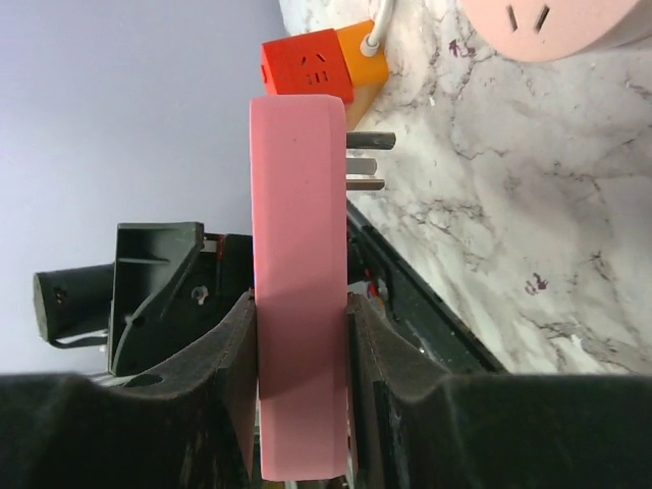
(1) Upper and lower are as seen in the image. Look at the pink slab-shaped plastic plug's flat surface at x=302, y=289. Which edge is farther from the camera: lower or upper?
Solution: Lower.
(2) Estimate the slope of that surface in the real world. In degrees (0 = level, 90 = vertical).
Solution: 84°.
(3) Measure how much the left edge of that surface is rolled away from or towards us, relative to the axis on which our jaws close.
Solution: 3° towards.
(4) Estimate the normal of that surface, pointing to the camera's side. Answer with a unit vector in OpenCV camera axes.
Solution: (0.04, 0.09, -0.99)
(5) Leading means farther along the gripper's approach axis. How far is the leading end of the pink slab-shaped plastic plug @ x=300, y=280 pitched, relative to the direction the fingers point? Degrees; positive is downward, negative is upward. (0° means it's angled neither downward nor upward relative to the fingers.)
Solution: -46
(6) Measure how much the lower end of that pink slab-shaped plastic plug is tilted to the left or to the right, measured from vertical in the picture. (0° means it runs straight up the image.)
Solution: 0°.
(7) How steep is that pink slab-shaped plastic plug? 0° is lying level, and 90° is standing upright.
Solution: 18°.
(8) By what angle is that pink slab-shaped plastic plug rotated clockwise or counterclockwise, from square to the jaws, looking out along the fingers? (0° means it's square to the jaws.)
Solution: 1° CW.
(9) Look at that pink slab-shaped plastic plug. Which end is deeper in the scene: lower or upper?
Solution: Lower.
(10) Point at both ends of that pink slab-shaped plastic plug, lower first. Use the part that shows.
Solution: x=302, y=480 and x=298, y=94
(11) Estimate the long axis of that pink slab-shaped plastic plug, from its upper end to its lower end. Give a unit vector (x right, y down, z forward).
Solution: (0.00, 1.00, 0.09)
